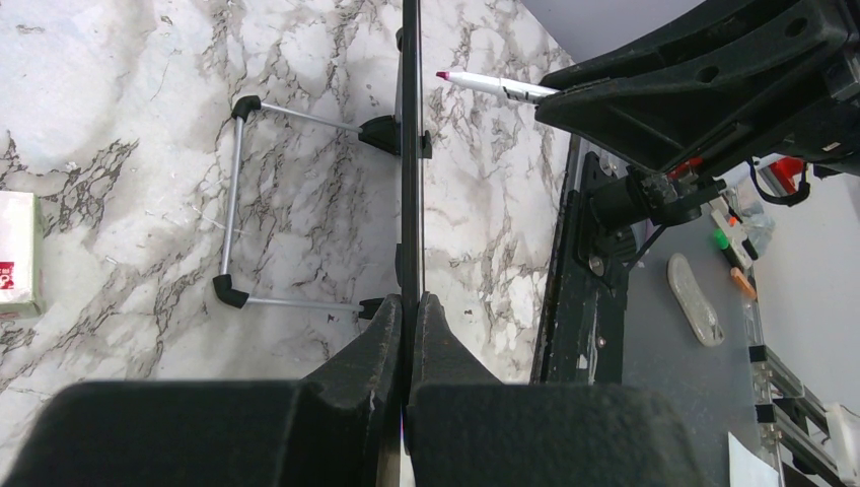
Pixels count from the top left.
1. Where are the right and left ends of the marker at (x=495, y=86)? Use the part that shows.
(x=556, y=99) and (x=436, y=74)
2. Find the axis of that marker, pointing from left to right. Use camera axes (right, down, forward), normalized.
x=0.98, y=0.15, z=0.12
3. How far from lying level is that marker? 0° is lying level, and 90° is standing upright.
27 degrees
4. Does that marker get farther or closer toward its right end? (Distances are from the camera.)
Farther
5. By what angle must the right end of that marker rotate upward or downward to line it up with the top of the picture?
Turn it 12 degrees upward
